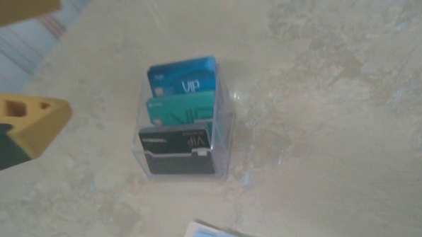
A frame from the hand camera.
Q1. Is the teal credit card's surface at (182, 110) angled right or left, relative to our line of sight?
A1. left

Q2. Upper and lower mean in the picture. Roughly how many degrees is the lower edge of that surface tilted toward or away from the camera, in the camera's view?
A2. away from the camera by 6°

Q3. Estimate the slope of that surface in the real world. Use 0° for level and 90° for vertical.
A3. 40°

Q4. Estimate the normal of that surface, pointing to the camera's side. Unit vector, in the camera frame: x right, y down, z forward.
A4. [-0.38, 0.12, -0.92]

